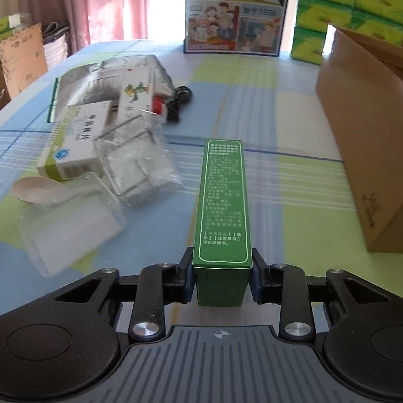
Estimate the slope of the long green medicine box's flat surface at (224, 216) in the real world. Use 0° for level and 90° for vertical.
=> 5 degrees
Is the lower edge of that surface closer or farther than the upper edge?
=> closer
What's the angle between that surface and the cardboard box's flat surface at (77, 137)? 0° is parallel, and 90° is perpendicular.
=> 6 degrees
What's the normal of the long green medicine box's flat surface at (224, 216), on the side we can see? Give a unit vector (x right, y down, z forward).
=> (-0.04, -0.70, -0.72)
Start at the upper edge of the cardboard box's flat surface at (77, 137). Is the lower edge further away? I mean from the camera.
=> no
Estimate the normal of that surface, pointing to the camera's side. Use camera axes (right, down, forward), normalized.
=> (0.02, -0.64, -0.77)
